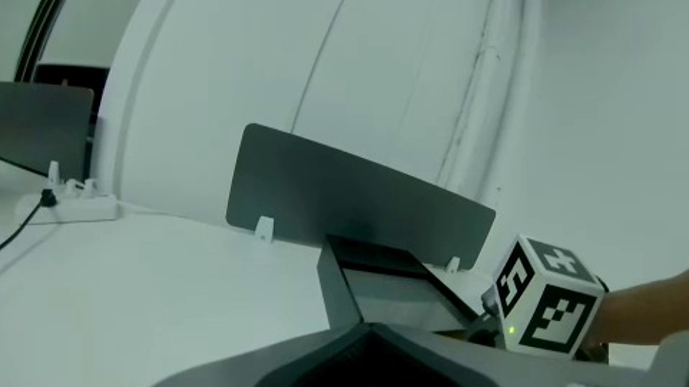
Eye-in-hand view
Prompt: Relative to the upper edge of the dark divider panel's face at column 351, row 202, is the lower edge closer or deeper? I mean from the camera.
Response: deeper

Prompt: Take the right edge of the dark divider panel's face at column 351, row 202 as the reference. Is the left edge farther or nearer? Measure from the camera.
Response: nearer

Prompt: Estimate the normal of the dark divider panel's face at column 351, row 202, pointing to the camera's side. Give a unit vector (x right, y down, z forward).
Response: (0.22, 0.21, -0.95)

